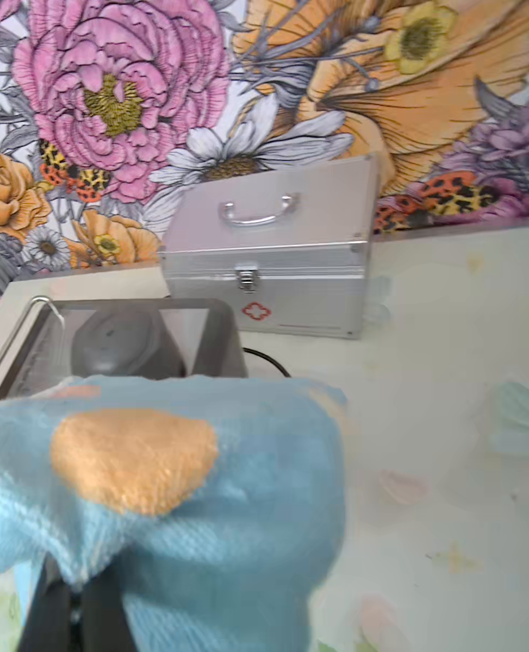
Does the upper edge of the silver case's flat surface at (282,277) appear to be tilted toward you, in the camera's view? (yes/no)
yes
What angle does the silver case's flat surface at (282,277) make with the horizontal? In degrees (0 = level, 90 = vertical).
87 degrees
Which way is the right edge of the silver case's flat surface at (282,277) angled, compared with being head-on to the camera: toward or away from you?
toward
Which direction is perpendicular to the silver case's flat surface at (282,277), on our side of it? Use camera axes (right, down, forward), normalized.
(-0.16, 0.74, -0.65)
